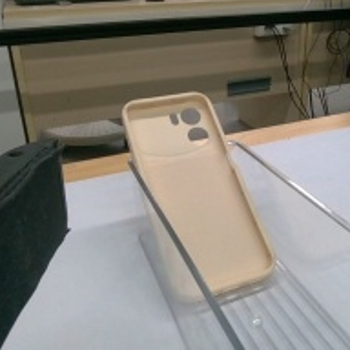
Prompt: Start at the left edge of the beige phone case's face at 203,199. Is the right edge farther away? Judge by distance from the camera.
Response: yes

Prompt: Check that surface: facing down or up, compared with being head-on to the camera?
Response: up

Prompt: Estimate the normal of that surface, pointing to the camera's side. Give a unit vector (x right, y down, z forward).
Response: (0.08, -0.46, -0.89)

